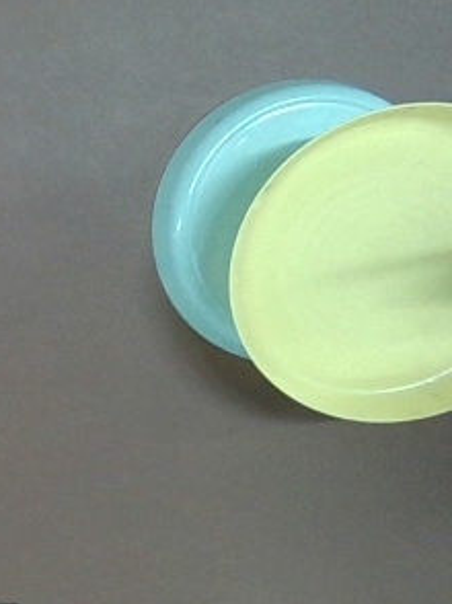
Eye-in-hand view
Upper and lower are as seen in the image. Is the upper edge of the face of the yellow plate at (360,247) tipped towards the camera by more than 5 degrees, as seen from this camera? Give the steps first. Normal (right, down, forward): [0.42, 0.26, -0.87]
Result: Yes.
